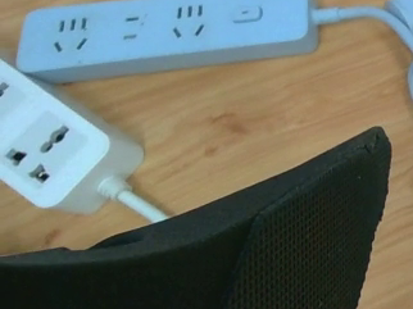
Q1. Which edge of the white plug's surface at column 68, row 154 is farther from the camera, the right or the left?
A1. left

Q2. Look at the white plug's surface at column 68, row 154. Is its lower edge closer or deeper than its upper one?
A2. closer

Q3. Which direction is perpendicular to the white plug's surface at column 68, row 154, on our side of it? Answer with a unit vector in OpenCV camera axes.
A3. x=-0.45, y=-0.24, z=-0.86

